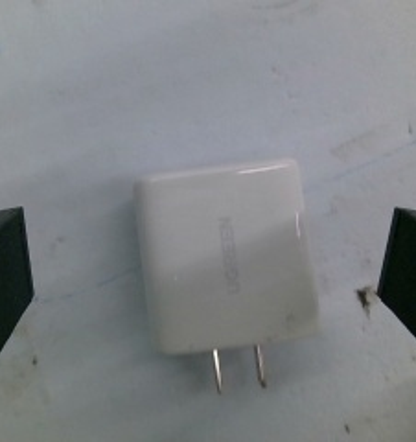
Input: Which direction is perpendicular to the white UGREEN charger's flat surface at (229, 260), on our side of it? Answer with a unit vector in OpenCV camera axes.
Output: x=0.10, y=-0.06, z=-0.99
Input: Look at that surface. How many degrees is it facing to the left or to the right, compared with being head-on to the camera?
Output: right by 9°
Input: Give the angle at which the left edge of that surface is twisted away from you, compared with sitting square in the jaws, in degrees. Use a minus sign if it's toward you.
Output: 0
